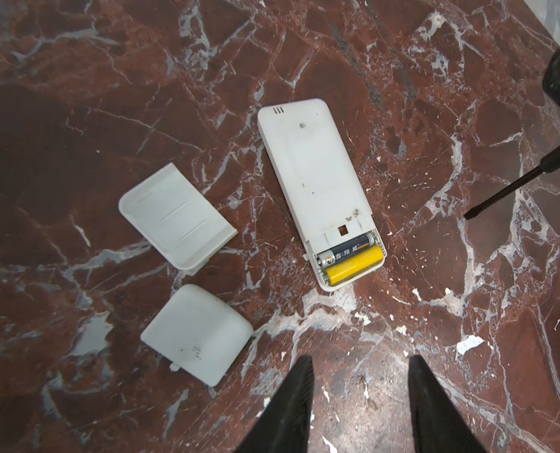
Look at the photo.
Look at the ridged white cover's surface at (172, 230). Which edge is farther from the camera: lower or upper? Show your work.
Normal (right, down, forward): x=0.26, y=-0.30, z=-0.92
Result: Upper
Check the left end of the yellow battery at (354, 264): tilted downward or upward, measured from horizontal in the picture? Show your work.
Ends: left (325, 279); right (382, 251)
Result: Down
